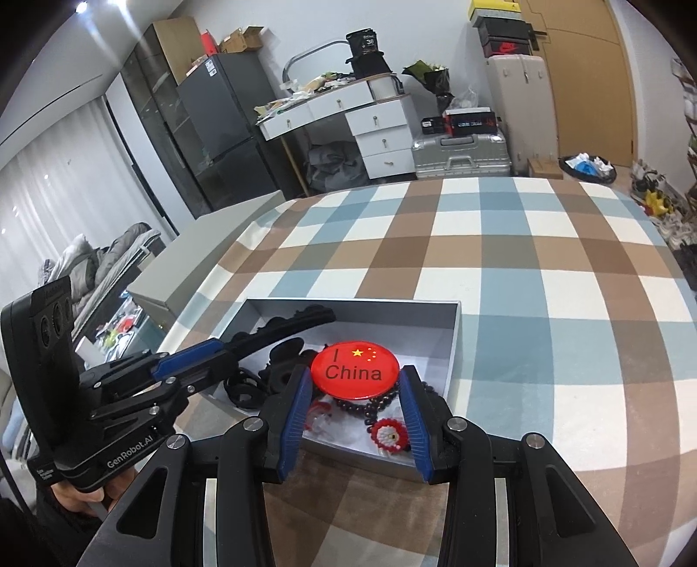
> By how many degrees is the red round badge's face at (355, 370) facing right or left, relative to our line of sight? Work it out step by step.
Normal (right, down, forward): [-0.02, -0.75, -0.66]
Result: 0 degrees
